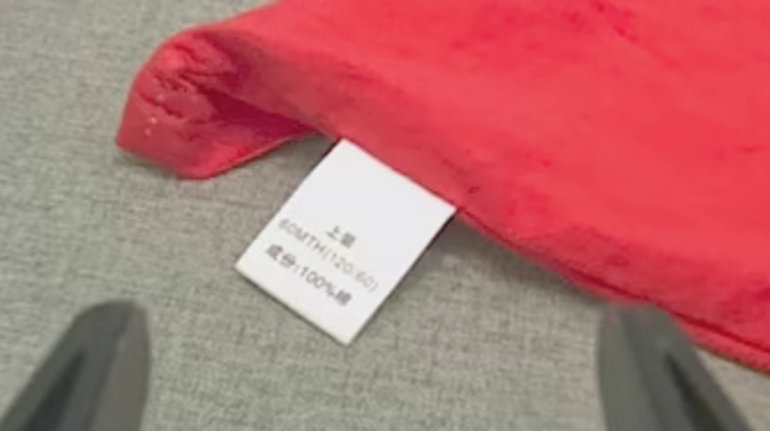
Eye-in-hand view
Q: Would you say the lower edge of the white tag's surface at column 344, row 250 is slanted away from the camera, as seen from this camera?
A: no
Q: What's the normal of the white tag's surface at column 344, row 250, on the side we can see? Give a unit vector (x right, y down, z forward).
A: x=-0.05, y=-0.51, z=-0.86
